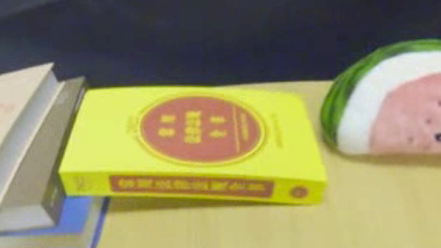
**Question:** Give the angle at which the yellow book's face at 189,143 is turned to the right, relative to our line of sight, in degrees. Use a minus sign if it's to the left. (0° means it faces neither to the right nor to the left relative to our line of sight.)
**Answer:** 0

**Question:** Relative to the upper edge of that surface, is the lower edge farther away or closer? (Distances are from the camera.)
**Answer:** Closer

